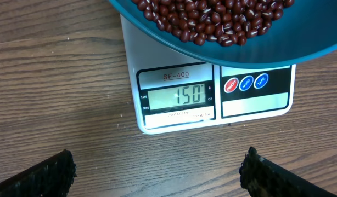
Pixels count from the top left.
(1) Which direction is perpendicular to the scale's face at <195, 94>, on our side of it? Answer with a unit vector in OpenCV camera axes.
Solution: (0.11, 0.24, -0.97)
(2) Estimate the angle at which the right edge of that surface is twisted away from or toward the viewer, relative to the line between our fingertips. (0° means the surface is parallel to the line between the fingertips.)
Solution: away from the viewer by 4 degrees
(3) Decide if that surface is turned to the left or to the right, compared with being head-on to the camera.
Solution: to the right
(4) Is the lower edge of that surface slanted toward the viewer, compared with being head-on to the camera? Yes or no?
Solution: no
